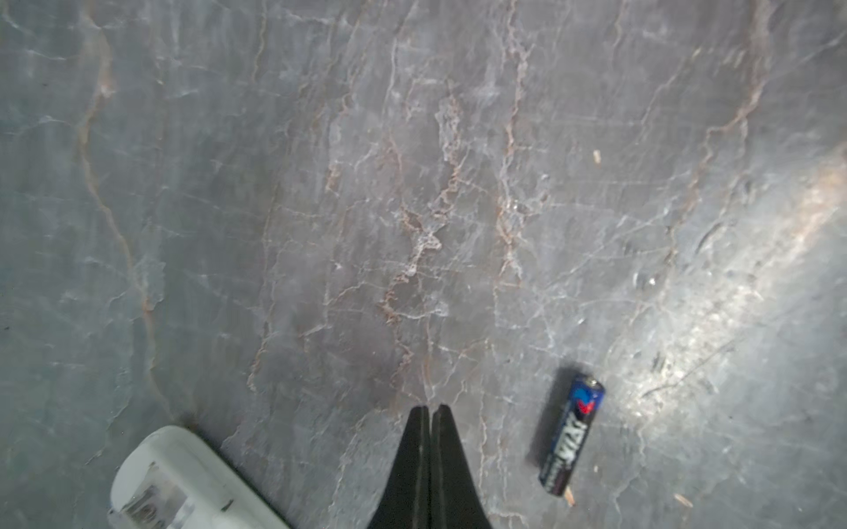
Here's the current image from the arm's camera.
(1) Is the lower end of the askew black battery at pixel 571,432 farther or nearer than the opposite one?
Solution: Farther.
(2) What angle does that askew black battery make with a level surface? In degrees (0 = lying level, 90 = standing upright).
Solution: 5 deg.
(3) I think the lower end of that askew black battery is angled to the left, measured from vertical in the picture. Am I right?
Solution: Yes.
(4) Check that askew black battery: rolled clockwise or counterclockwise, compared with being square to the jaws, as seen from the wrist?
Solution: Clockwise.
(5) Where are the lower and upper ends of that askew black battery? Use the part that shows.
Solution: 549,493 and 591,377
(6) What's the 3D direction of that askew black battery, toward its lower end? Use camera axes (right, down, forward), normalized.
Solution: x=-0.18, y=0.94, z=0.29
